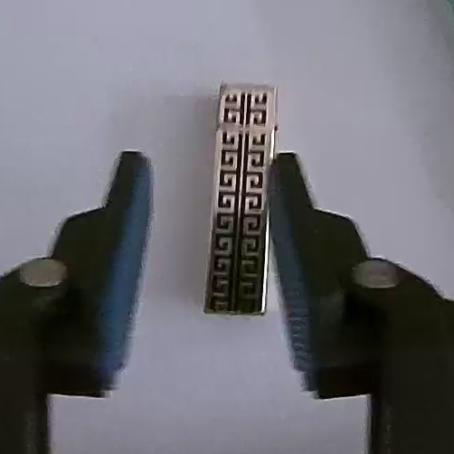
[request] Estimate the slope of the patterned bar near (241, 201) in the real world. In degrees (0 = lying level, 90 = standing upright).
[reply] 0°
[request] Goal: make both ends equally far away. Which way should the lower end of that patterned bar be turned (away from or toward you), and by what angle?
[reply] turn it 4° away from me
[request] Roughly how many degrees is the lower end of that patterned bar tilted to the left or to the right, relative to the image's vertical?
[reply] 5° to the left
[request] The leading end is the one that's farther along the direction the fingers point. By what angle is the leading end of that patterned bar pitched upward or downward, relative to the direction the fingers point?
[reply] 53° upward
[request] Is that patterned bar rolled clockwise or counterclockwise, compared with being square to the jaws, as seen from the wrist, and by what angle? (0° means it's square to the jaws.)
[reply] 7° clockwise
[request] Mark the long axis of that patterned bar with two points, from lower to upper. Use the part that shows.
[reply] (230, 316) and (250, 86)
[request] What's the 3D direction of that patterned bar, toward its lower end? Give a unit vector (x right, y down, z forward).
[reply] [-0.09, 1.00, -0.02]
